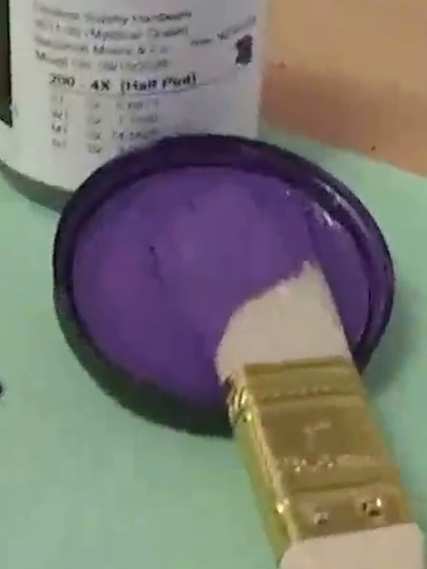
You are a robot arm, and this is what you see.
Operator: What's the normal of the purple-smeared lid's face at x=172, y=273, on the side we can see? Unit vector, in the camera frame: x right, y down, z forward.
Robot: [0.01, -0.62, -0.78]
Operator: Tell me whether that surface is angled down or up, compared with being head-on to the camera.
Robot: Up
